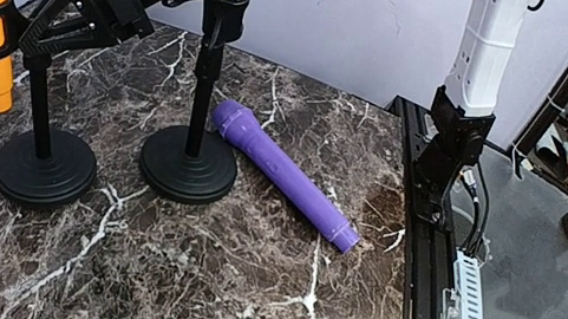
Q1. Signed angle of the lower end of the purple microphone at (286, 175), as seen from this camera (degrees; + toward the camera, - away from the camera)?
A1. 15

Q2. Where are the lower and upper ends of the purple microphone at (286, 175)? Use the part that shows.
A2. (352, 246) and (218, 105)

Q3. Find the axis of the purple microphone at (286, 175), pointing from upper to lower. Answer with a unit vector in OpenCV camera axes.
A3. (0.68, 0.68, -0.28)

